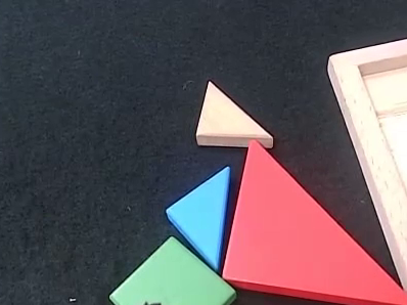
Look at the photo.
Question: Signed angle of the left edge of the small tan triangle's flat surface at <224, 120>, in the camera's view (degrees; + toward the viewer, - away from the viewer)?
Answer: -10

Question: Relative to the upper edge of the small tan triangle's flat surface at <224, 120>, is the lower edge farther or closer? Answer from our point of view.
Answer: Closer

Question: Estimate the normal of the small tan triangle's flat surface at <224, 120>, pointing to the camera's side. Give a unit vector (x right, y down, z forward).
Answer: (-0.15, -0.67, -0.73)

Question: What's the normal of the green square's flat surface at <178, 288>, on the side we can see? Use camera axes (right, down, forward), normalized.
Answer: (-0.14, -0.56, -0.82)

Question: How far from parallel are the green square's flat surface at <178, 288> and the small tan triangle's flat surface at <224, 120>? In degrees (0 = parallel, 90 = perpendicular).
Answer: 8°

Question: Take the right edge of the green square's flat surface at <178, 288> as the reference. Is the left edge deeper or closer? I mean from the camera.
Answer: Deeper

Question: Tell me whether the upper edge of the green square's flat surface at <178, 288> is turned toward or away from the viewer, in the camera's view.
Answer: Away

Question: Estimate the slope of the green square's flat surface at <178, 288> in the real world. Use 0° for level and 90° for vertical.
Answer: 3°

